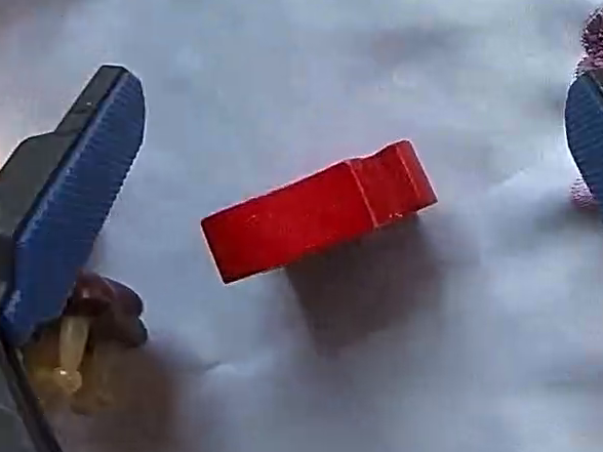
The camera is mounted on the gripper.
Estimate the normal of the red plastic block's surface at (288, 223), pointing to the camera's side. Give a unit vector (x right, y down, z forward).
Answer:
(-0.32, 0.16, -0.94)
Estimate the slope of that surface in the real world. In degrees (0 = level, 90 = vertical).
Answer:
3°
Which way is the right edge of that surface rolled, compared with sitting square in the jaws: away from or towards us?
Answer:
towards us
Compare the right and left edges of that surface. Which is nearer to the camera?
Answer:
the right edge
